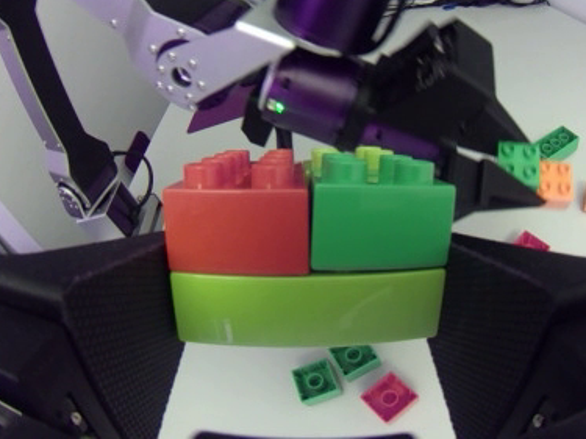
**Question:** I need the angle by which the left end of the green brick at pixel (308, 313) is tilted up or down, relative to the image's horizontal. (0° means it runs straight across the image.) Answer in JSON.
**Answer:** {"direction": "down", "degrees": 1}

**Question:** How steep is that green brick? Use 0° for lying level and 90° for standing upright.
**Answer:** 17 deg

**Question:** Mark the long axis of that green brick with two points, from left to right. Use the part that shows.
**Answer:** (169, 307) and (447, 301)

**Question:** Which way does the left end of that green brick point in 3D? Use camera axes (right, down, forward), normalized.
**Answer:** [-1.00, 0.01, 0.02]

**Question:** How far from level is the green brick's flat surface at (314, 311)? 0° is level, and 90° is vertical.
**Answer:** 61 deg

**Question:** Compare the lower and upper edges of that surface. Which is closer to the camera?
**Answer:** upper

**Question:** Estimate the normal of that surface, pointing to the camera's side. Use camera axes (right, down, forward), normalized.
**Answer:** [-0.01, 0.30, -0.95]

